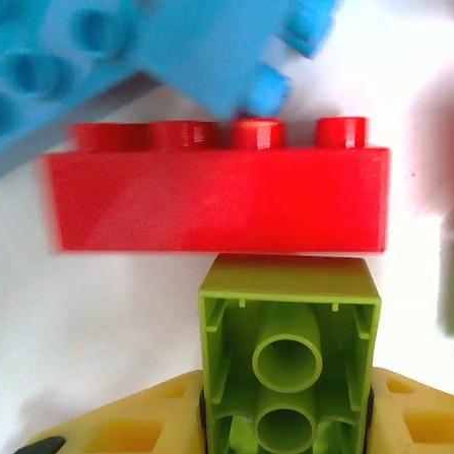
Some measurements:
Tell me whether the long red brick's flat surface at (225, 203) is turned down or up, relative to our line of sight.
down
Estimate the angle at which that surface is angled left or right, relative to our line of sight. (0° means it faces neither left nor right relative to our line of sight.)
11° left
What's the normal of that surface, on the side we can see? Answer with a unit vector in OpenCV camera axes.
(-0.19, 0.25, -0.95)
